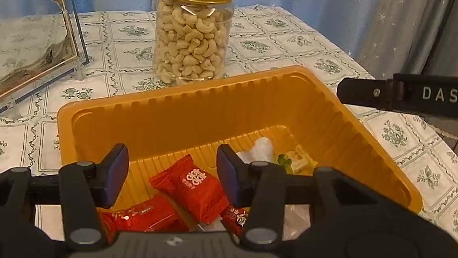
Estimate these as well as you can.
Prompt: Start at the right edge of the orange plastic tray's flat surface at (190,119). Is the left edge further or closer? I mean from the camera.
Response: closer

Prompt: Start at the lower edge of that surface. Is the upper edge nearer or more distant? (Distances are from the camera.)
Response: nearer

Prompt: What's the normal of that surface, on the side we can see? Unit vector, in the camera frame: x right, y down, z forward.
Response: [0.49, 0.51, -0.71]

